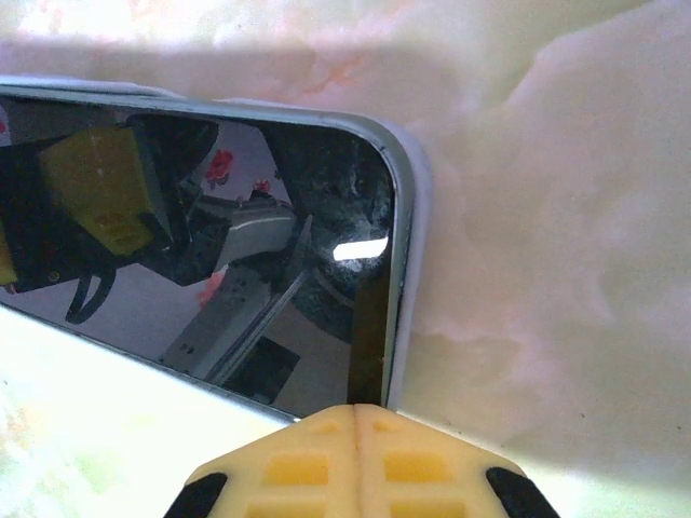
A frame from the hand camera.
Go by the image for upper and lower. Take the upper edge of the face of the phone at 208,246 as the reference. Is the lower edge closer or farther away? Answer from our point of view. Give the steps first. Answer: Normal (right, down, forward): x=-0.35, y=0.29, z=-0.89
Result: farther away
